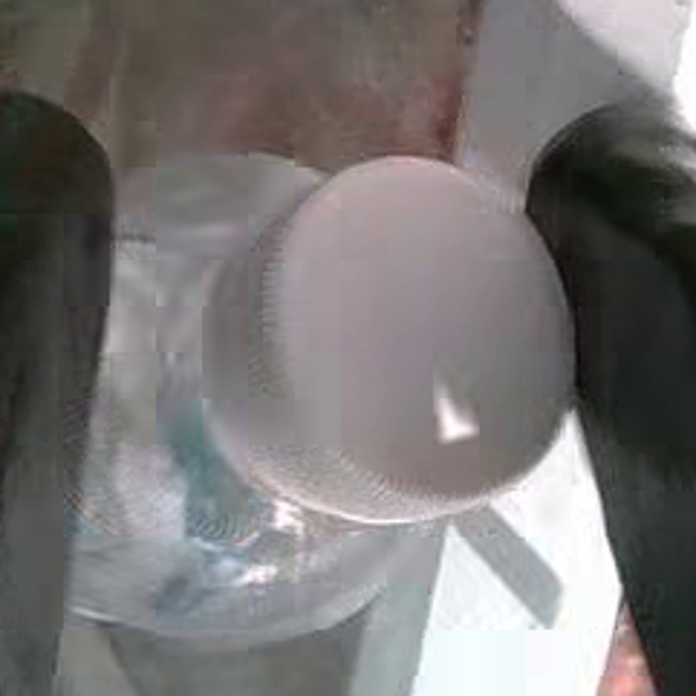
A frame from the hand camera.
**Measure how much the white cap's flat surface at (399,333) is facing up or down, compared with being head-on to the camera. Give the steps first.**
Normal (right, down, forward): x=0.15, y=-0.16, z=-0.98
Result: 10 deg up.

